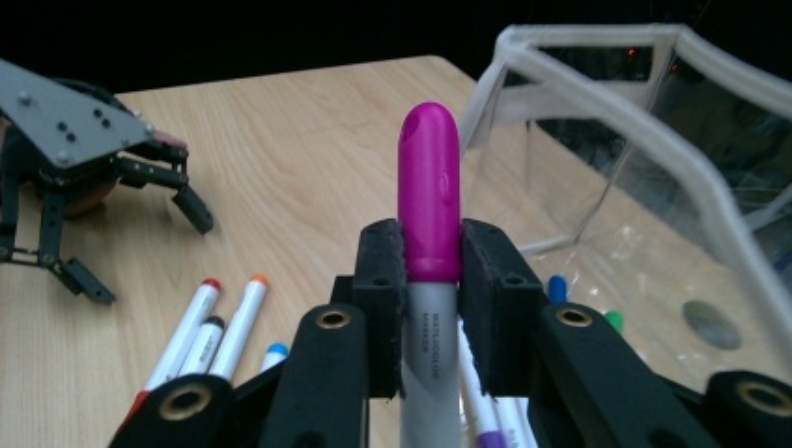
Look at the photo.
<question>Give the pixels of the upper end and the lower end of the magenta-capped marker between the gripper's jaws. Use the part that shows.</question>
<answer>x=429, y=103 and x=432, y=281</answer>
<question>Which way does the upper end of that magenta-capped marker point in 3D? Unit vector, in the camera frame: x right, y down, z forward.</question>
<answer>x=0.01, y=-0.97, z=0.24</answer>
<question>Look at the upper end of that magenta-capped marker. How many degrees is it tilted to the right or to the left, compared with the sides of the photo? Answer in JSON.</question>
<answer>{"direction": "left", "degrees": 1}</answer>
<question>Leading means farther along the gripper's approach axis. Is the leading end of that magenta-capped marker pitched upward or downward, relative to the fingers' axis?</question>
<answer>Up.</answer>
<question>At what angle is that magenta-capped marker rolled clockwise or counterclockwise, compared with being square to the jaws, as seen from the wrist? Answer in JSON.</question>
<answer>{"direction": "none", "degrees": 0}</answer>
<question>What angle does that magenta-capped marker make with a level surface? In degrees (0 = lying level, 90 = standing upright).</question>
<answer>31°.</answer>
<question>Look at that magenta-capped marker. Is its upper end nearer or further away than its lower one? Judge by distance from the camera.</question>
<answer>Further away.</answer>
